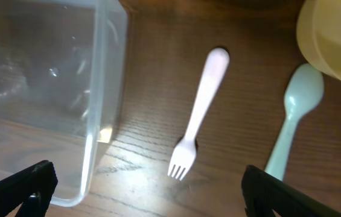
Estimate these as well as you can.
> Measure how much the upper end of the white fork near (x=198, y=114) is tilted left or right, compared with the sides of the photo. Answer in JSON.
{"direction": "right", "degrees": 19}
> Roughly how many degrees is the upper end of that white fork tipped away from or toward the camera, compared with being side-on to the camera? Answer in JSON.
{"direction": "toward", "degrees": 12}
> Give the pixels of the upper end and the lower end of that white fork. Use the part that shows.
(x=221, y=48) and (x=175, y=178)
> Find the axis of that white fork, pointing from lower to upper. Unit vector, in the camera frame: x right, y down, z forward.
(0.29, -0.93, -0.20)
